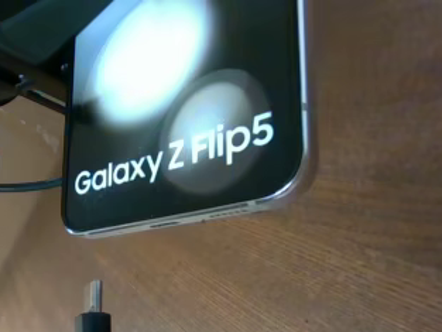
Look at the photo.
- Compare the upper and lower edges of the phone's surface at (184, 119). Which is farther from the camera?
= The upper edge.
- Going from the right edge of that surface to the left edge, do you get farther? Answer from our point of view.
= Yes.
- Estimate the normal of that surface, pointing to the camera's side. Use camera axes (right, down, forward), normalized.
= [-0.52, -0.26, -0.81]
